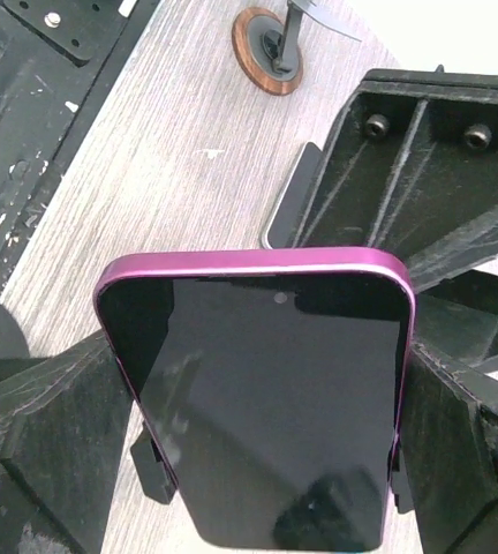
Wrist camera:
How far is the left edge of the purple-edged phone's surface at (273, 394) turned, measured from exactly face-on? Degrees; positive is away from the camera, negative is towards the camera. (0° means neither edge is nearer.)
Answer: 6
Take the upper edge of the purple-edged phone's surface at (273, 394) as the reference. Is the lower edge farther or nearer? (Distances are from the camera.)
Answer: Farther
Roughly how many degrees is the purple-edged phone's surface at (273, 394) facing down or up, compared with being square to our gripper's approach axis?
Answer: 12° up
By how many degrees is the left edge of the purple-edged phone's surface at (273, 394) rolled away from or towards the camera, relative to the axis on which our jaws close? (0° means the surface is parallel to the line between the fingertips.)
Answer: 3° away from the camera
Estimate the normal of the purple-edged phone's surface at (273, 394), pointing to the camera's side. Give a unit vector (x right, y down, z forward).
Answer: [-0.10, 0.62, -0.77]
